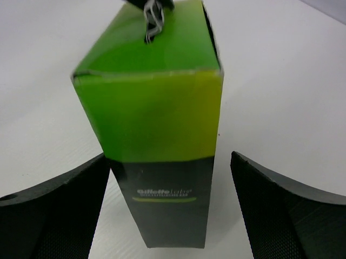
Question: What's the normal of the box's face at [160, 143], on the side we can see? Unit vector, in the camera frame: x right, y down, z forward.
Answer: [-0.02, 0.69, -0.72]

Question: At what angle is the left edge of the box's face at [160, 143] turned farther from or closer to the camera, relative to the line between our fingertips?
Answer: 2° farther.

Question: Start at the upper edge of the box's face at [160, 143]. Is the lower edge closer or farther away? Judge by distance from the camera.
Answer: Farther away.

